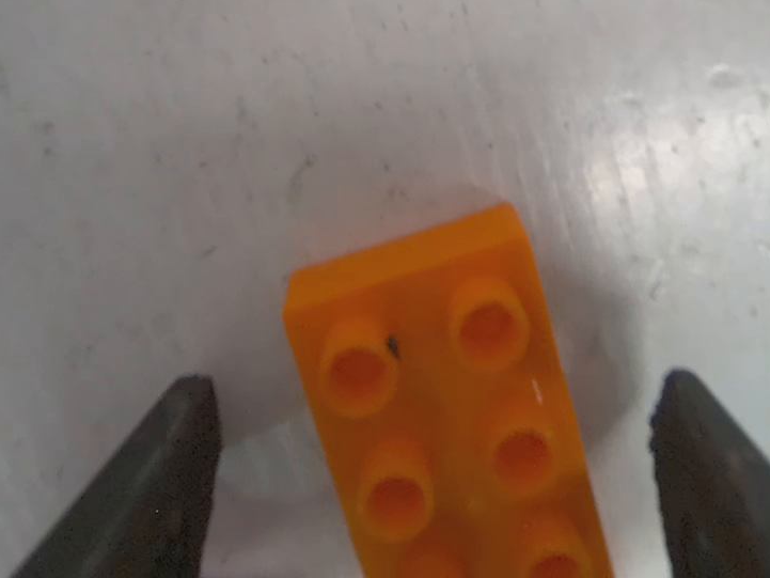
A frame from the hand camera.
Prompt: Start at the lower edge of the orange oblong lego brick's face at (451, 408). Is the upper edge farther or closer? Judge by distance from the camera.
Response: closer

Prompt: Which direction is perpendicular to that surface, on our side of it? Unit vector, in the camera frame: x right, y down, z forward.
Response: x=0.07, y=0.45, z=-0.89

